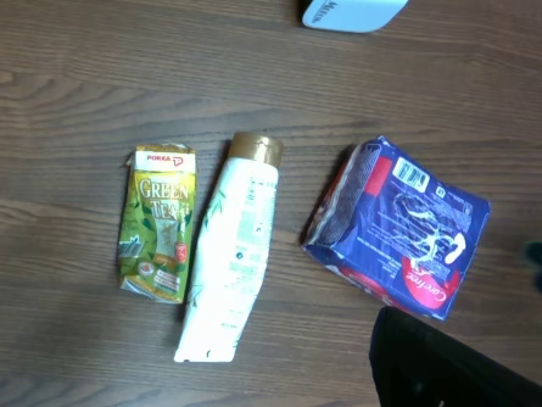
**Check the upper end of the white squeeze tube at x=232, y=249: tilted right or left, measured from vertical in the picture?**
Right.

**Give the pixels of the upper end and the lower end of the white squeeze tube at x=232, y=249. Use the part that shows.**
x=260, y=135 and x=201, y=370

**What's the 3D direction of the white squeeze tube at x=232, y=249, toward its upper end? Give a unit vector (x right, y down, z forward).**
x=0.23, y=-0.97, z=0.10

